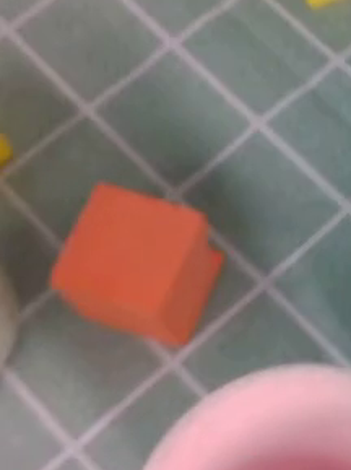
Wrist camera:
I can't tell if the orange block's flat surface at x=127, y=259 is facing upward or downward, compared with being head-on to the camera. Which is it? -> up
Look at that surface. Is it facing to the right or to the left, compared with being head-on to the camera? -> left
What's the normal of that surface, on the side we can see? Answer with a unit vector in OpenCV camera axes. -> [-0.18, -0.36, -0.91]
